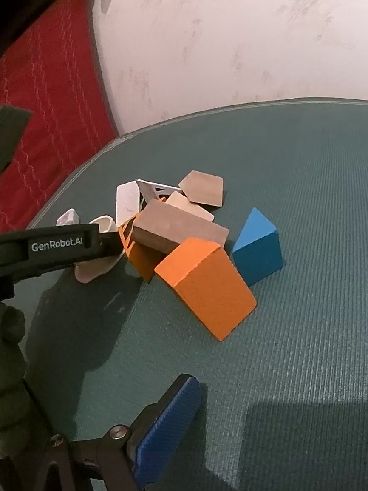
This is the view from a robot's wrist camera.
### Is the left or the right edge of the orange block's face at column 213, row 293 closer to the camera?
Left

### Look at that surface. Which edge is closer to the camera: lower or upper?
Upper

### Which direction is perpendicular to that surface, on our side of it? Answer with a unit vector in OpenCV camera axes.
[0.31, 0.12, -0.94]

